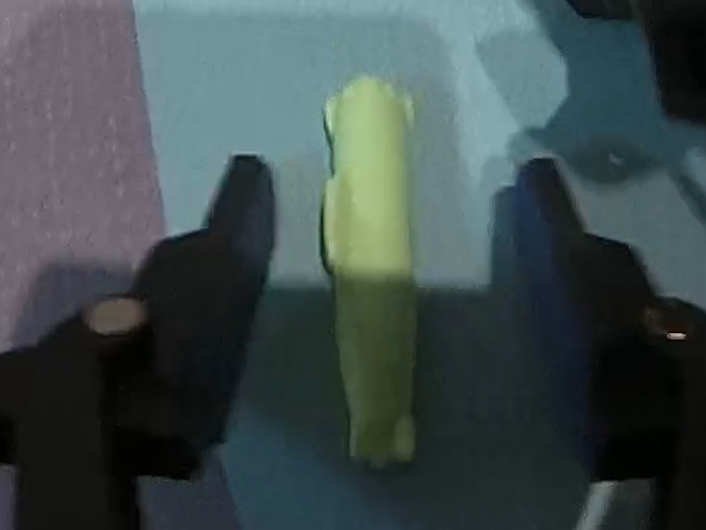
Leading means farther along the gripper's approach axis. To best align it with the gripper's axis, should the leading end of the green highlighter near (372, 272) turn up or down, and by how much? turn it down by 44 deg
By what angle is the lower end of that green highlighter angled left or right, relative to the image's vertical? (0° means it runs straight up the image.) right by 2 deg
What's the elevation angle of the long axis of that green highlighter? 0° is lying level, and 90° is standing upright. 3 deg
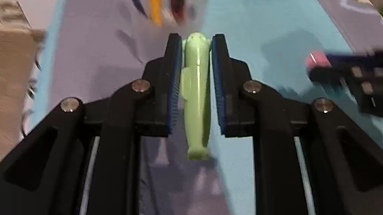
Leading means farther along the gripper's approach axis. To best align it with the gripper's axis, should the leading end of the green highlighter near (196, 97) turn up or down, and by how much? turn it down by 38 deg
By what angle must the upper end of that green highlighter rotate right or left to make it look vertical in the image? turn it right by 2 deg
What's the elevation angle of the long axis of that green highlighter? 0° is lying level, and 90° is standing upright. 14 deg
